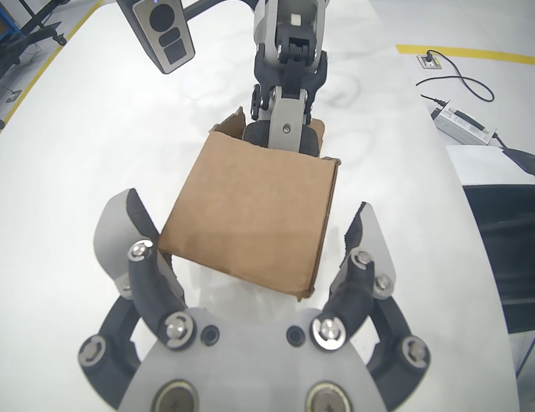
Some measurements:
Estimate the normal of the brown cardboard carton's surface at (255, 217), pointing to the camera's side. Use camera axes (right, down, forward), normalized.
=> (0.03, -0.30, -0.95)
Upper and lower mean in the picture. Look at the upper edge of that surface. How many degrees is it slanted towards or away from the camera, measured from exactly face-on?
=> 14° away
